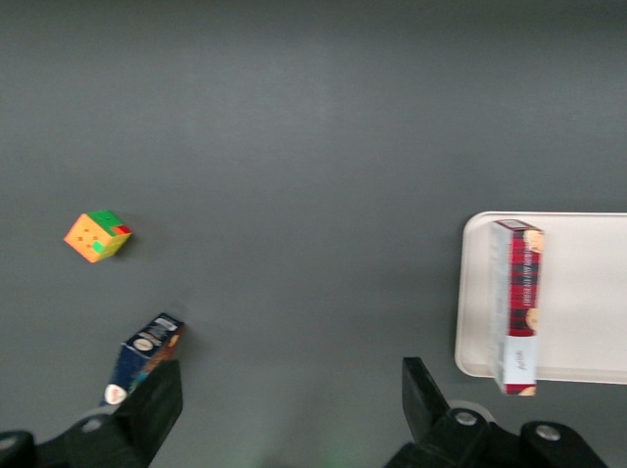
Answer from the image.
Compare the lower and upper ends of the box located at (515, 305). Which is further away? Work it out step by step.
Ends: lower (510, 395); upper (519, 219)
Axis, upper to lower (right, down, forward): (0.04, 0.99, 0.16)
Result: Lower.
